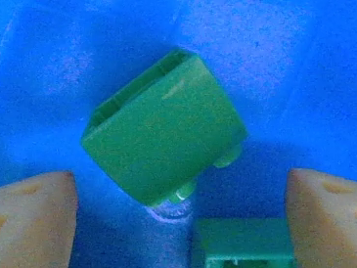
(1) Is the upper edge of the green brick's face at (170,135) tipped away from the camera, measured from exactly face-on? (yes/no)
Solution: No
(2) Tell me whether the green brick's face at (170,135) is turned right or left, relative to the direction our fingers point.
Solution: Right
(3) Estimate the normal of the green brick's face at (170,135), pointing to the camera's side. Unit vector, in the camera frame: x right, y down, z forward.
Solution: x=0.17, y=0.34, z=-0.92
